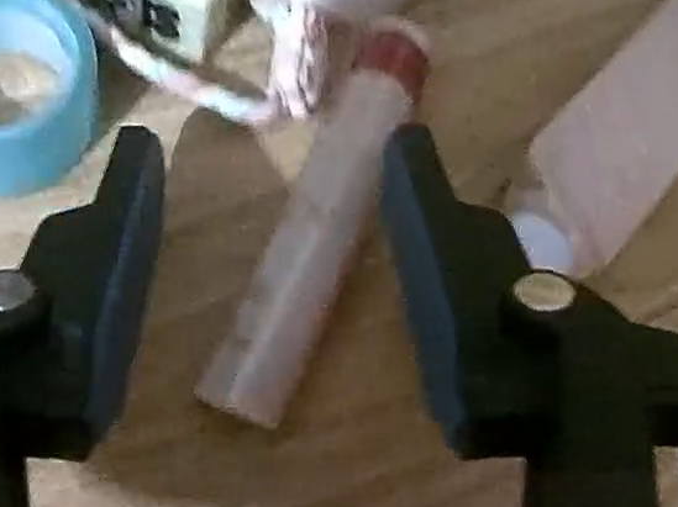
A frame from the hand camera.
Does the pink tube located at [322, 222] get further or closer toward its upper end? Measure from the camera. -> Further
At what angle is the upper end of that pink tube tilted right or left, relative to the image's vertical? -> 23 degrees right
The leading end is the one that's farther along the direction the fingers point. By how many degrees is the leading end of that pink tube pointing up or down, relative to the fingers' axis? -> 33 degrees up
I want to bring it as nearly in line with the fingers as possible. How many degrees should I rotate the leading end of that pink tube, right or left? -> Turn it 26 degrees left
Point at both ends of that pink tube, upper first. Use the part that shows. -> [402, 20] and [236, 419]
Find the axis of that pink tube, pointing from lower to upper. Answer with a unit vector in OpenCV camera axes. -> (0.34, -0.88, 0.35)
